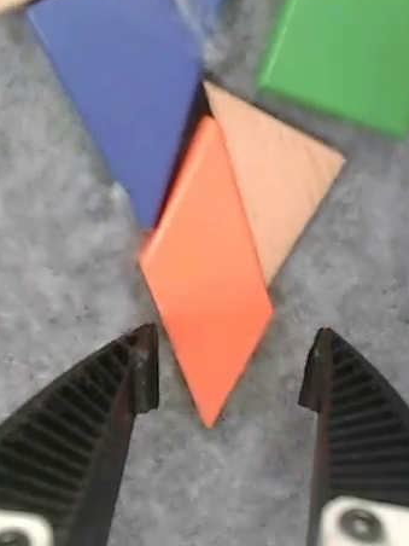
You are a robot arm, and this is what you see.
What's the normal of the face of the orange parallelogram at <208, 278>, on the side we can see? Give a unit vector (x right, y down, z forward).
(0.20, 0.37, -0.91)
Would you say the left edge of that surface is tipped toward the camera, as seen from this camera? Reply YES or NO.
YES
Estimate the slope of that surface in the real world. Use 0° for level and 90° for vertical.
1 degree
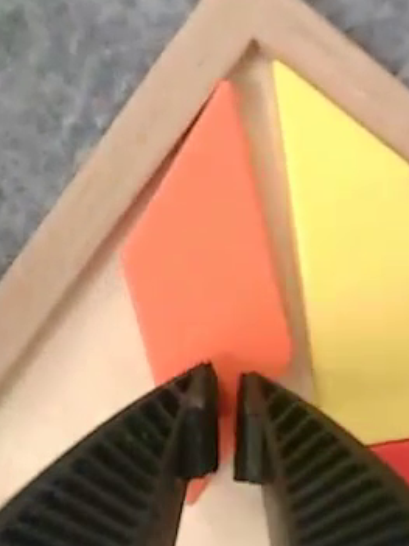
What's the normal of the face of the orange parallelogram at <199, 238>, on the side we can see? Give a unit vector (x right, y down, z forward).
(-0.12, 0.23, -0.97)
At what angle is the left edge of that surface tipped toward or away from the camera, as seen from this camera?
away from the camera by 7 degrees
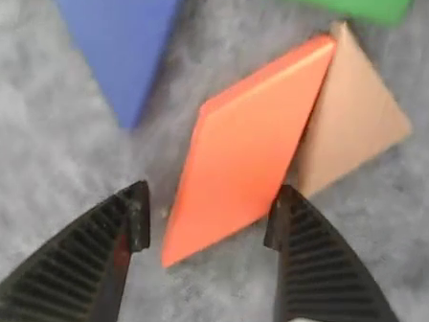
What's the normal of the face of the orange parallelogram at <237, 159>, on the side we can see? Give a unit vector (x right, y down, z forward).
(0.15, 0.50, -0.85)
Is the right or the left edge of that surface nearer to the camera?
the left edge
